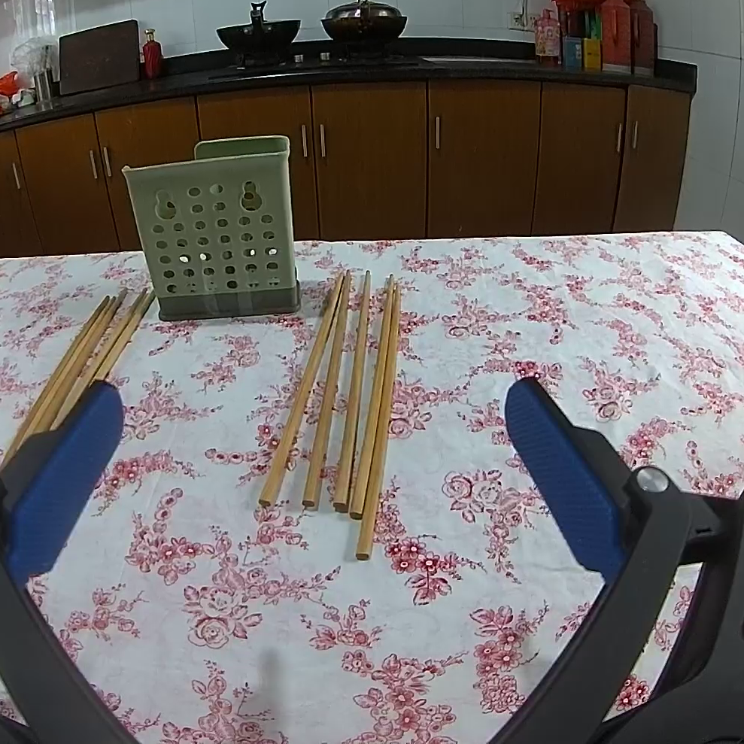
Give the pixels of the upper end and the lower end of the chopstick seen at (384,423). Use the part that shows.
(398,284) and (363,559)

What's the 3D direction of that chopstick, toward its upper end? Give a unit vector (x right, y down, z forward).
x=0.10, y=-0.66, z=0.75

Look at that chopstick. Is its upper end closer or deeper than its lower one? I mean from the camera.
deeper

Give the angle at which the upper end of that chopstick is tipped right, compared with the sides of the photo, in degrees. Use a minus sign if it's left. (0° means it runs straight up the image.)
7

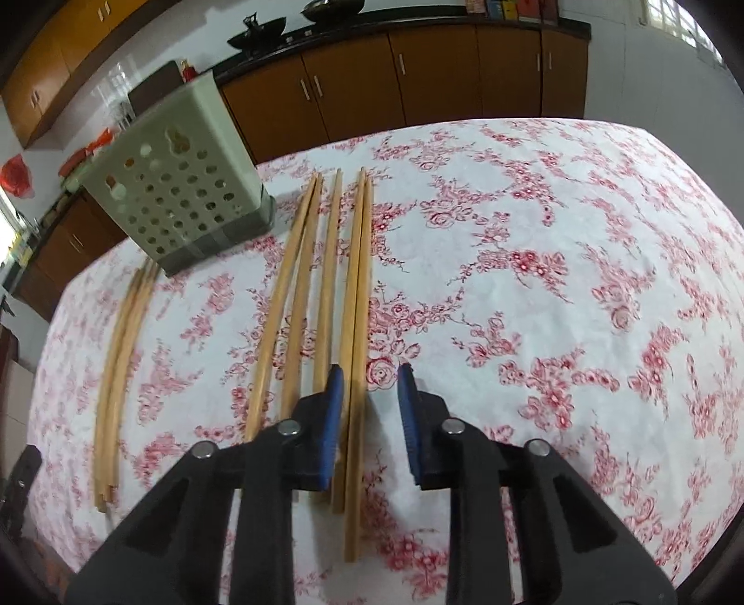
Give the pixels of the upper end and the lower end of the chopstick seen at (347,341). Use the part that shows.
(361,167) and (339,513)

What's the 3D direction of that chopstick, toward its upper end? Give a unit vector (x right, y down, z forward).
x=0.02, y=-0.85, z=0.53

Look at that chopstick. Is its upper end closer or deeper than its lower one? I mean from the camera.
deeper

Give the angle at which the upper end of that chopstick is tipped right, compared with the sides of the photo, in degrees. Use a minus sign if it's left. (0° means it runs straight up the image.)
4

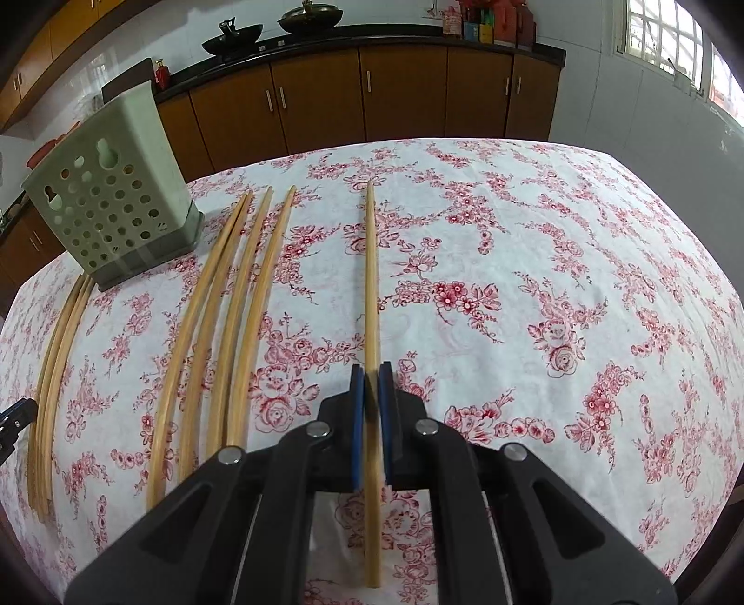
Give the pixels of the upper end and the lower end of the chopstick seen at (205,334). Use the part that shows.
(253,192) and (185,482)

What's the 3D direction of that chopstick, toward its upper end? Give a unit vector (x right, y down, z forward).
x=-0.09, y=-0.79, z=0.60

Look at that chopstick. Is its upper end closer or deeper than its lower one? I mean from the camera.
deeper

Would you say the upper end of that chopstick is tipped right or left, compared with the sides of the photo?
right

